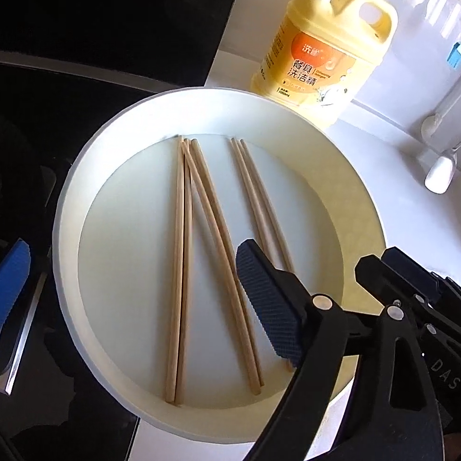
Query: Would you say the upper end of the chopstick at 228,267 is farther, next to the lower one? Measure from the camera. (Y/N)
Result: Y
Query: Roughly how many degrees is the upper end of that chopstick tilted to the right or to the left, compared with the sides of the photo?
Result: 15 degrees left
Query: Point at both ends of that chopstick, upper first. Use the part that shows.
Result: 189,140 and 257,394
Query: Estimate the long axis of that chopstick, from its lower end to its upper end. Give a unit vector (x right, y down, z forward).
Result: x=-0.30, y=-0.93, z=0.23
